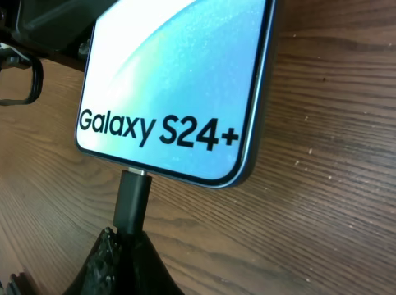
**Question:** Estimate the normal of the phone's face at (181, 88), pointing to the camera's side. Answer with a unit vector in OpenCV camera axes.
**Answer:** x=-0.47, y=-0.10, z=-0.88

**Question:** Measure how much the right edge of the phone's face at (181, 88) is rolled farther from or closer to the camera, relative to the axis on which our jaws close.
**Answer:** closer by 42°

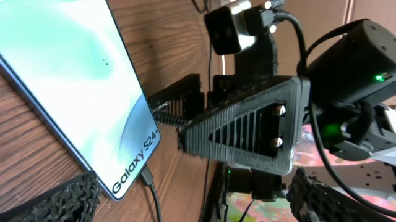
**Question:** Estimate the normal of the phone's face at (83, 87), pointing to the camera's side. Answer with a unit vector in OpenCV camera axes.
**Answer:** x=0.95, y=0.02, z=-0.31

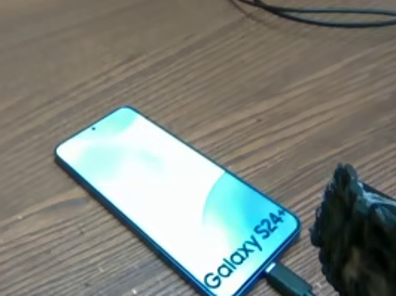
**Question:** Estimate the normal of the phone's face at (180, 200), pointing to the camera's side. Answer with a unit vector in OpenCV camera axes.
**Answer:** x=0.03, y=-0.72, z=-0.70

